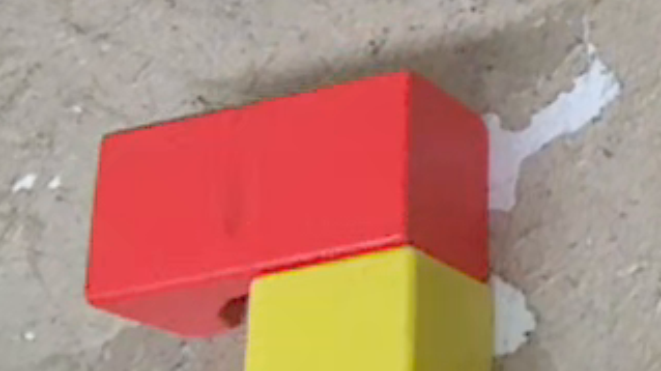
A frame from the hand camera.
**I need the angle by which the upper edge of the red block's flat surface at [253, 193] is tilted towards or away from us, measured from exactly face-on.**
19 degrees away

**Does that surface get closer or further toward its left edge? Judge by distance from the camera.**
further

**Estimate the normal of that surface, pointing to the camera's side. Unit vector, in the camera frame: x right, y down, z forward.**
x=-0.52, y=-0.27, z=-0.81

